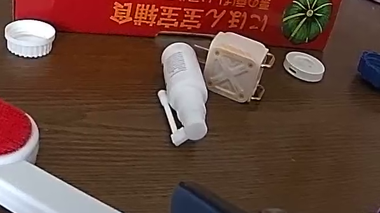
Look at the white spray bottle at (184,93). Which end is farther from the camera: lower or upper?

upper

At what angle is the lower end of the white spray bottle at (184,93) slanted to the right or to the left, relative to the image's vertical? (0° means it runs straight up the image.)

6 deg right

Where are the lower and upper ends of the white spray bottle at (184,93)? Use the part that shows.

(189,144) and (178,42)

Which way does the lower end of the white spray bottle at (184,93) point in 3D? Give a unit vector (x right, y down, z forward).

[0.08, 0.73, -0.67]

